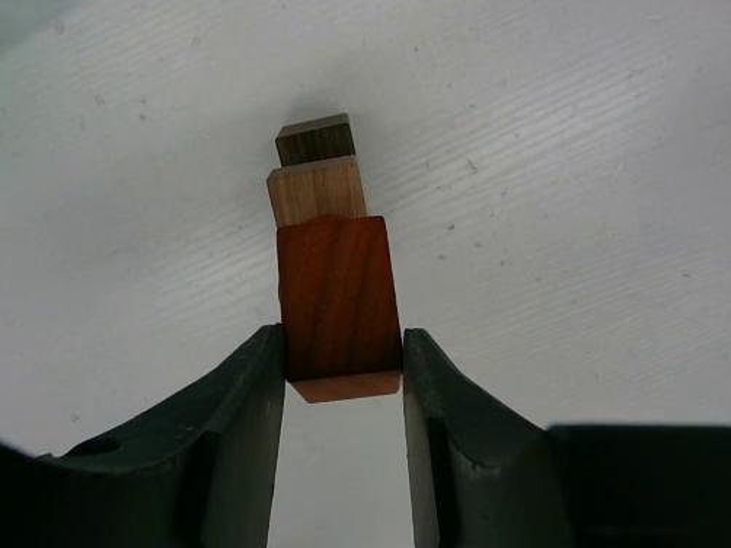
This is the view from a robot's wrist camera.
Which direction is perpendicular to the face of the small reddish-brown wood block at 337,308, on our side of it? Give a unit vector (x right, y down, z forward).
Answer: x=-0.03, y=-0.16, z=-0.99
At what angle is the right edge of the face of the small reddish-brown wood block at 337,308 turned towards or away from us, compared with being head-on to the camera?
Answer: 5° towards
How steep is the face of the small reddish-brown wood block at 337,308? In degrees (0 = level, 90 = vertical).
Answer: 32°
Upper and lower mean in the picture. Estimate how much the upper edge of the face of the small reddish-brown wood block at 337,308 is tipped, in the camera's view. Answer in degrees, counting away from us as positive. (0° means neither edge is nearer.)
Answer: 6
